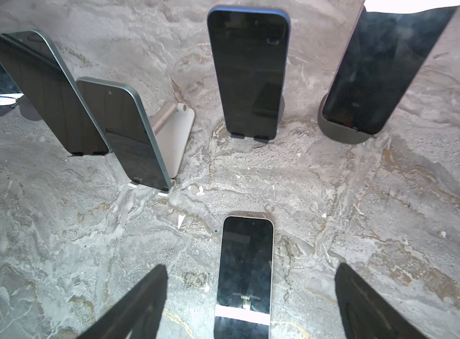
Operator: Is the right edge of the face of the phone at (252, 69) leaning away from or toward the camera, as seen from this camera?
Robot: toward
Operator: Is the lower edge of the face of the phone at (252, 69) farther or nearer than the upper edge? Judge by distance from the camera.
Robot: farther
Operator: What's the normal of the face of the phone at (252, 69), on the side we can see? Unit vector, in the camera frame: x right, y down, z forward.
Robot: [-0.24, 0.86, -0.45]
